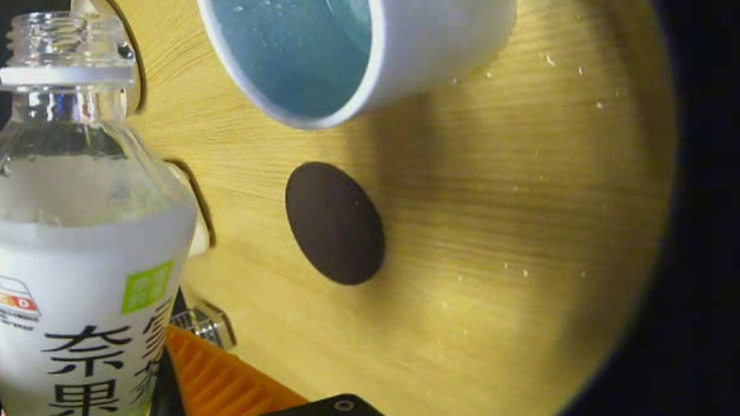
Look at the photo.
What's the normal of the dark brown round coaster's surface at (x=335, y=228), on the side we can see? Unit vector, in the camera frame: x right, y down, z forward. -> x=-0.60, y=0.46, z=-0.66
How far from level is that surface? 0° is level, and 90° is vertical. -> 1°
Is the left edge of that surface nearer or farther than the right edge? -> Farther
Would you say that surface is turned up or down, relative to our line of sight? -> Down
